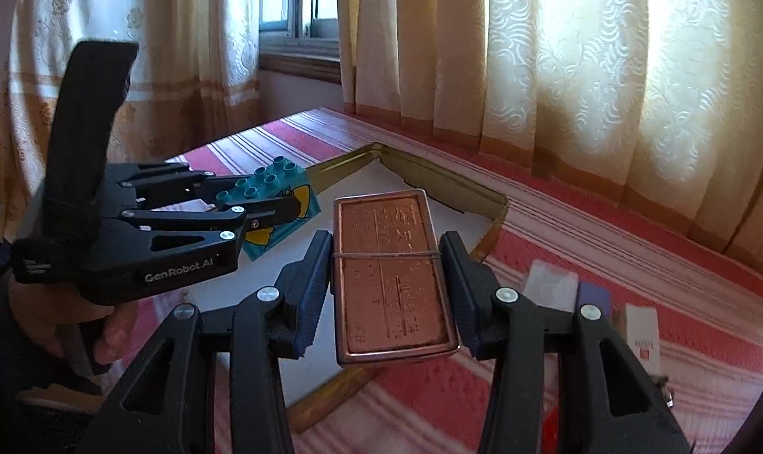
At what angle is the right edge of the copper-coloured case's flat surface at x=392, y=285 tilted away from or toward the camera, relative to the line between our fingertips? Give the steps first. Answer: Normal (right, down, forward): [-0.09, -0.59, -0.81]
Line between the fingertips: [1.00, 0.00, -0.01]
Result: 5 degrees toward.
